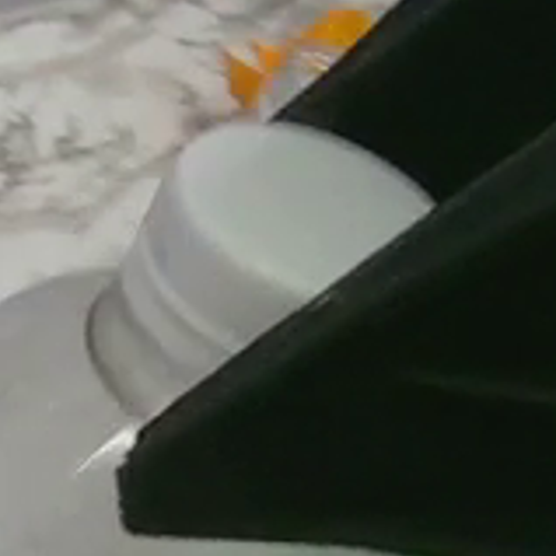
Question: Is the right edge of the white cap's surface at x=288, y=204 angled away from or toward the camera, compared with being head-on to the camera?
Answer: Away

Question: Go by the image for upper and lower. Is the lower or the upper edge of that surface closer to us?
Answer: Lower

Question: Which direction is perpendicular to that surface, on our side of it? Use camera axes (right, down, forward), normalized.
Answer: x=0.35, y=-0.79, z=-0.51

